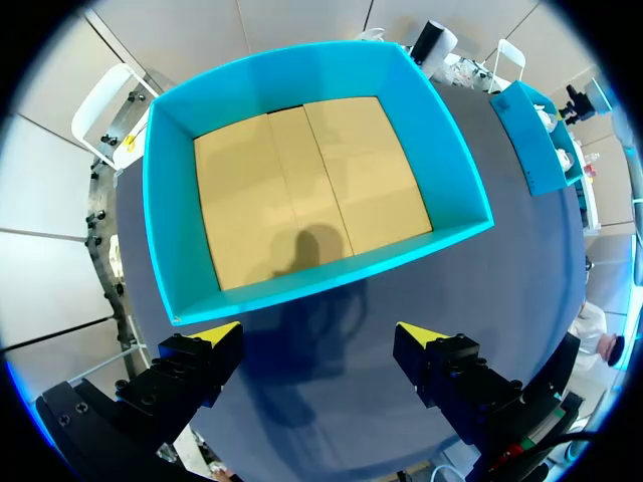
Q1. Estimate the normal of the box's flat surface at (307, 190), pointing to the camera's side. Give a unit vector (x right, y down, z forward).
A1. [0.06, -0.05, -1.00]

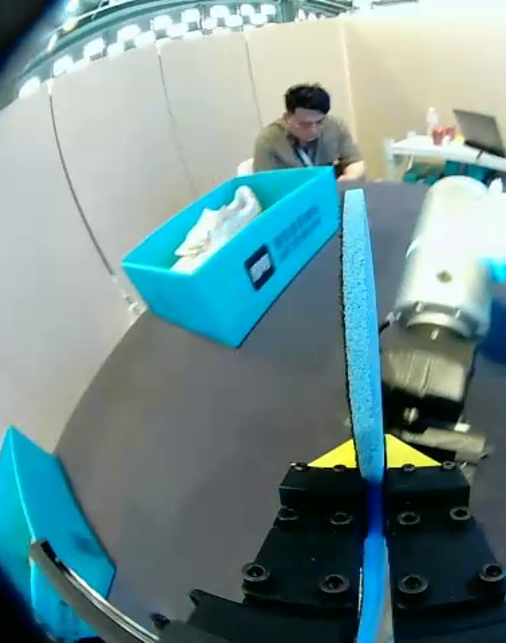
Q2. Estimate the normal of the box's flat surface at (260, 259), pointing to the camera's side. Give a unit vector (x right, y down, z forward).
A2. [0.72, 0.21, -0.66]

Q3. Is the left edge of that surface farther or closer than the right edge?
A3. closer

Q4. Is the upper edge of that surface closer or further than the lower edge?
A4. closer

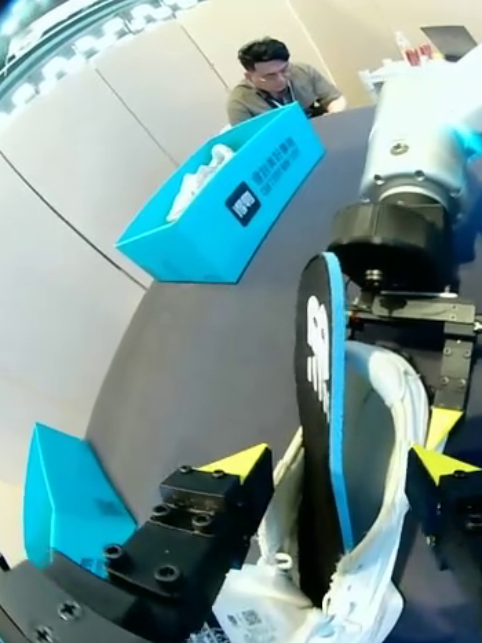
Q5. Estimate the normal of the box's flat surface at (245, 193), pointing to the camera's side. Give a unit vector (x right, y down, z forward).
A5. [0.65, 0.12, -0.75]

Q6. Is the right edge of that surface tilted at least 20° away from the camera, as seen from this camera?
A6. yes

